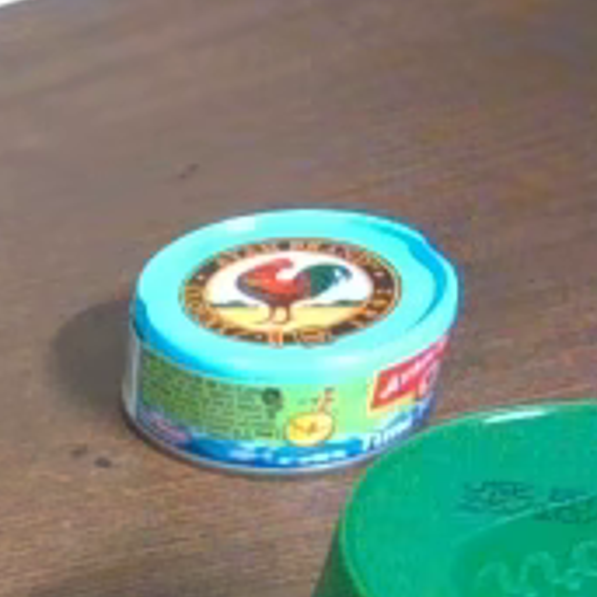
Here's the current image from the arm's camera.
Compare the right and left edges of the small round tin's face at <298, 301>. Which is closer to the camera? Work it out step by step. Normal (right, down, forward): x=0.10, y=-0.80, z=-0.59
Result: the left edge
